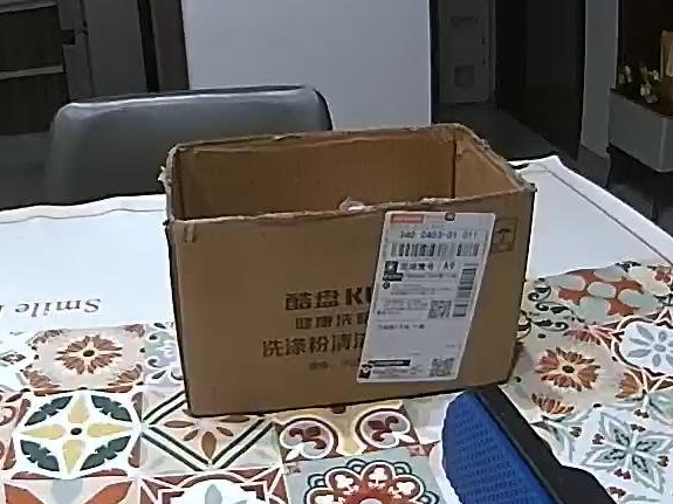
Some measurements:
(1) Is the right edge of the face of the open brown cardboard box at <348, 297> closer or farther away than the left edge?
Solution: Farther away
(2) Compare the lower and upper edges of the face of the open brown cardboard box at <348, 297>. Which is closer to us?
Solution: Upper
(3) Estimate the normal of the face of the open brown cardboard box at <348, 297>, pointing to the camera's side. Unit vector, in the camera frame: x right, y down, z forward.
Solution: (0.18, 0.46, -0.87)
